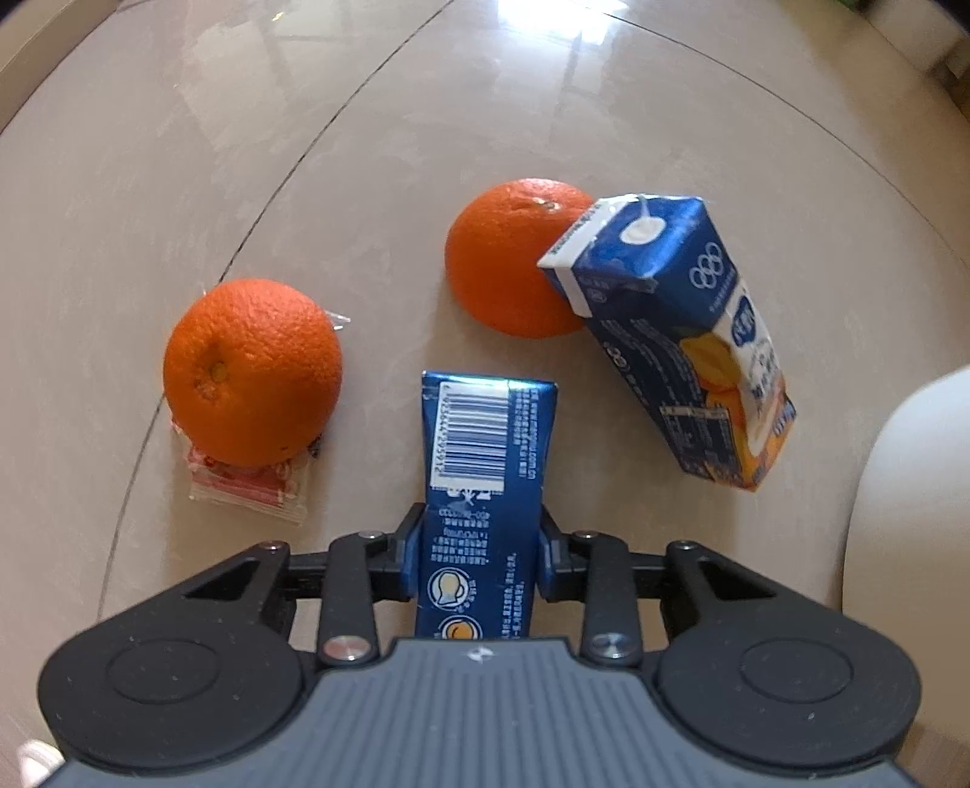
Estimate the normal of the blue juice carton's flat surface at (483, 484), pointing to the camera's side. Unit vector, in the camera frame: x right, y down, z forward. (0.04, -0.18, -0.98)
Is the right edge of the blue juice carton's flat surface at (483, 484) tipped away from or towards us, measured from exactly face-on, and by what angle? away from us by 2°
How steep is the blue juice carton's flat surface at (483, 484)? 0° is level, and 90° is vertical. 1°
